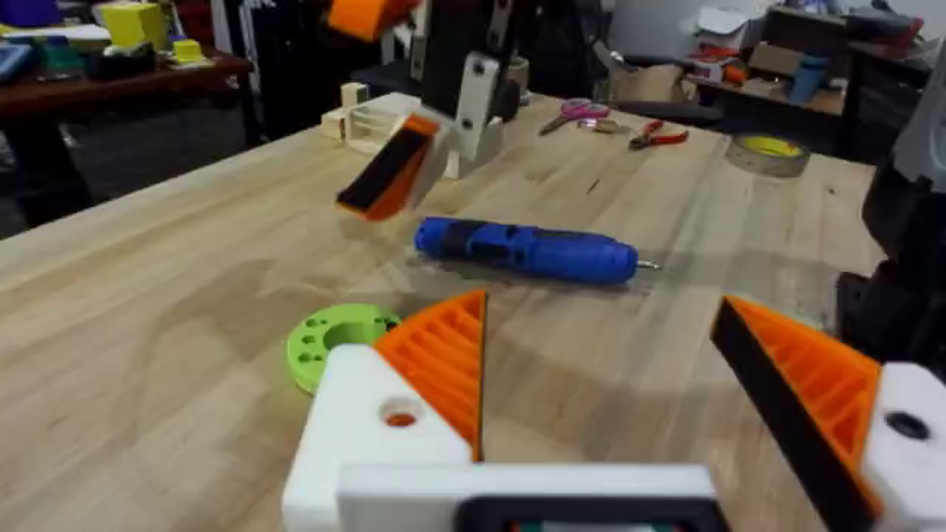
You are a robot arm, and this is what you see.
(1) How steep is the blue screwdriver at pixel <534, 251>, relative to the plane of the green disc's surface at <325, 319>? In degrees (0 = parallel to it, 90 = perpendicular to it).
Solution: 2°
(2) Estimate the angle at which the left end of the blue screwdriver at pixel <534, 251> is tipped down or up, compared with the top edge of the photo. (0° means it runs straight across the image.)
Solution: 9° up
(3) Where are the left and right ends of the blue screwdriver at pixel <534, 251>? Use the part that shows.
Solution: <416, 232> and <659, 271>
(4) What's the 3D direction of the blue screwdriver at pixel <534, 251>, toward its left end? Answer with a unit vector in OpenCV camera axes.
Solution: (-0.97, -0.17, 0.19)
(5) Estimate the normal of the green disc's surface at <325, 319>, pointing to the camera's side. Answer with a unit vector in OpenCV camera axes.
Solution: (0.07, -0.83, -0.55)
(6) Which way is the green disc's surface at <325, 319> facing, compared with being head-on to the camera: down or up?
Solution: up
